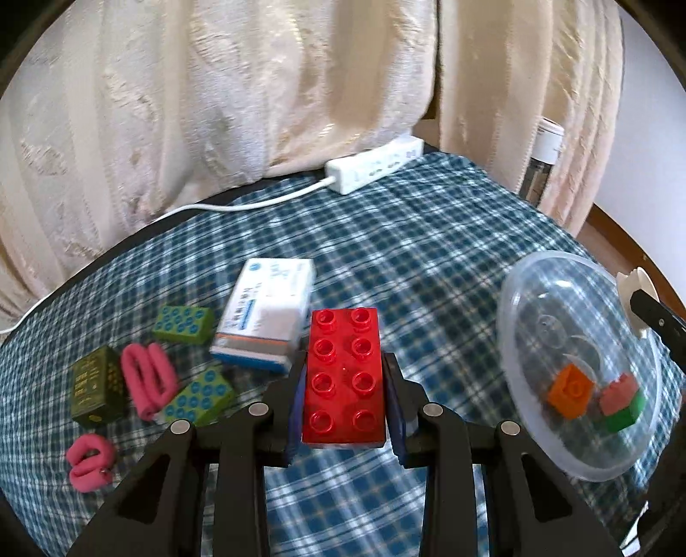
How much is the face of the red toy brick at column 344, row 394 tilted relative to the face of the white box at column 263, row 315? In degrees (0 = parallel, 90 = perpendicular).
2°

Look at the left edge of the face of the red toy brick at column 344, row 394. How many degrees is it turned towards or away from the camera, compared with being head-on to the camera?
away by 1°

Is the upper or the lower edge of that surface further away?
upper

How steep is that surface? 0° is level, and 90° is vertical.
3°

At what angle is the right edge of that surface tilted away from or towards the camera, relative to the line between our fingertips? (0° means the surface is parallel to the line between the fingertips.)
towards by 2°

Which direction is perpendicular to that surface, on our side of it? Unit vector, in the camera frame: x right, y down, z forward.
(-0.02, -0.65, -0.76)

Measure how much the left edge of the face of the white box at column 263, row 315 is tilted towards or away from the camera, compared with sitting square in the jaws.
away by 4°

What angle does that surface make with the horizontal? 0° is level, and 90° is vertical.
0°

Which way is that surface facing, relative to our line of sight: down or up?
up

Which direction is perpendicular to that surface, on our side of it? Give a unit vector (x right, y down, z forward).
(-0.06, -0.66, -0.75)

